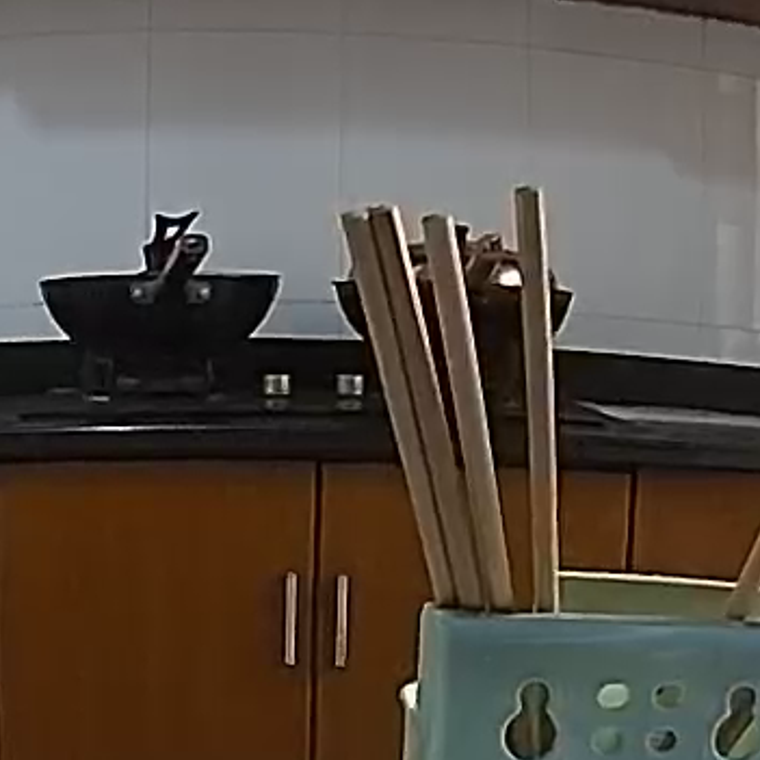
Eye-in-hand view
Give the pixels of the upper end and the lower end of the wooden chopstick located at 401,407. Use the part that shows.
349,209 and 450,606

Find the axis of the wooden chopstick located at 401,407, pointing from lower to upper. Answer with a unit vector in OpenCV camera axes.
x=-0.22, y=-0.88, z=-0.42

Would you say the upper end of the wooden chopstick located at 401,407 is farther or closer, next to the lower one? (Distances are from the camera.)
Closer.

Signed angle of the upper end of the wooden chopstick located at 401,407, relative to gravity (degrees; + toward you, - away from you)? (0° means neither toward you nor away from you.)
26

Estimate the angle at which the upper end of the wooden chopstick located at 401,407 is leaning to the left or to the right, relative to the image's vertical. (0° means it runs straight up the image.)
Left by 14 degrees.

